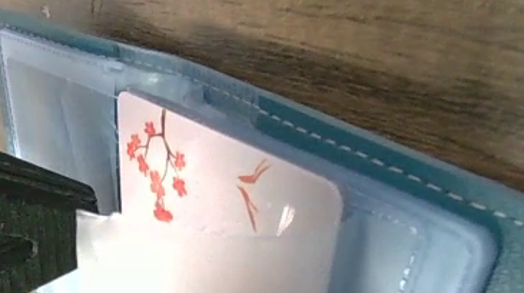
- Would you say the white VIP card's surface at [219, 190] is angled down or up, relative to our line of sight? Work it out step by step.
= Normal (right, down, forward): (-0.67, 0.16, -0.72)
Result: Down.
